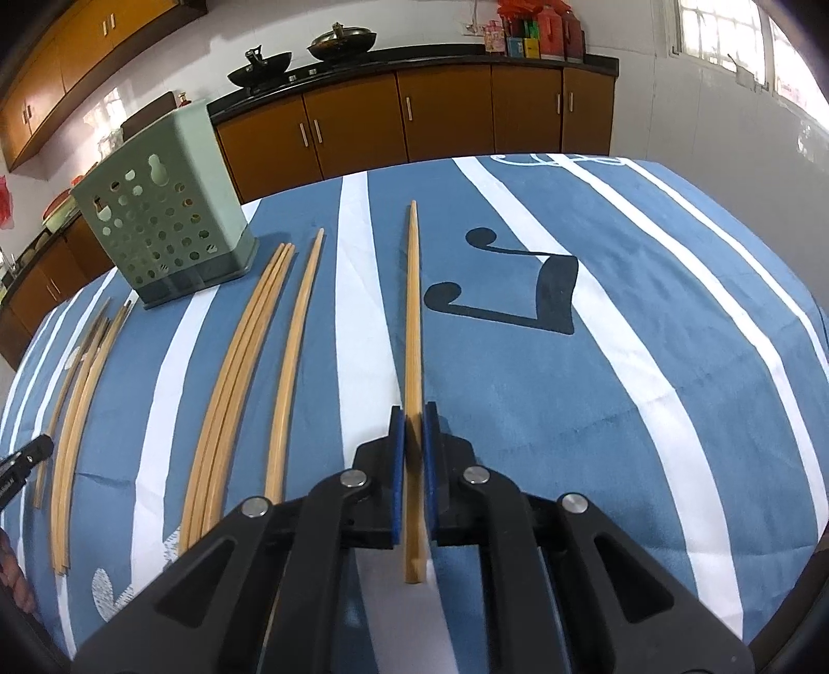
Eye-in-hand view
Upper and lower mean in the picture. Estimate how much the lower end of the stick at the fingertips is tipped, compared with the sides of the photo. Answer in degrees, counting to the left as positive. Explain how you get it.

Ends: lower (x=414, y=583); upper (x=413, y=200)
Result: 0

